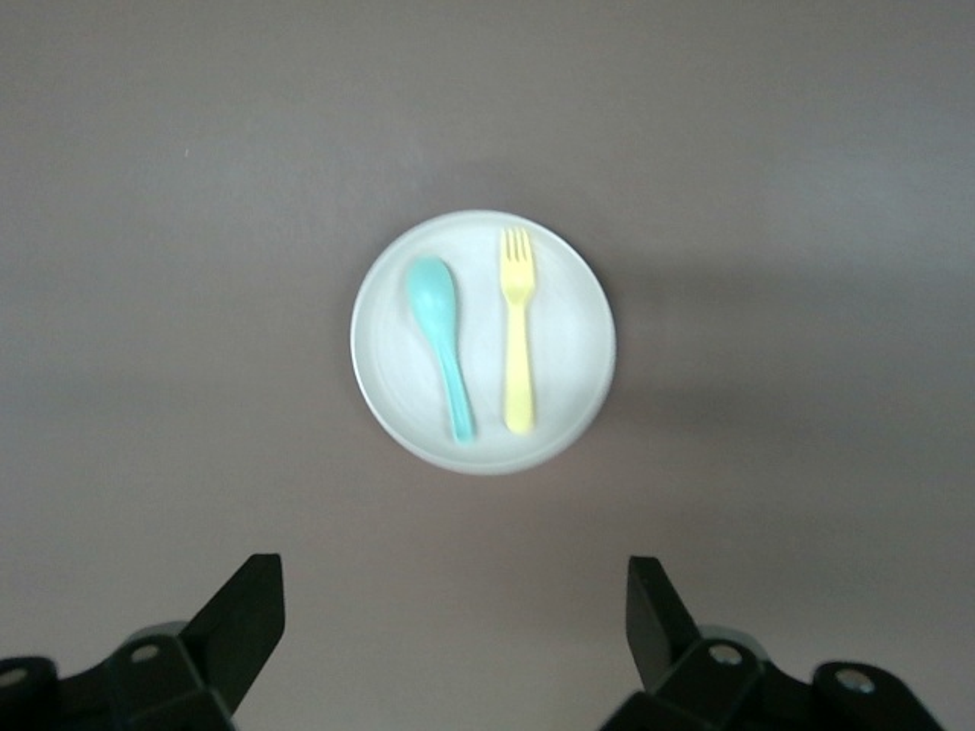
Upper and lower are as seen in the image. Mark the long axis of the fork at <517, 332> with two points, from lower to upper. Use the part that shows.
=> <518, 433> and <515, 228>
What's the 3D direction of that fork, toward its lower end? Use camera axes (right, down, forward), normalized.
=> (0.02, 0.98, 0.19)
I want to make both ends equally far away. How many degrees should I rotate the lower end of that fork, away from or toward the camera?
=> turn it toward the camera by 8 degrees
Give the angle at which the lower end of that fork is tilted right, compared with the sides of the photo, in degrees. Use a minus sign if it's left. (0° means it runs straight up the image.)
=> 1
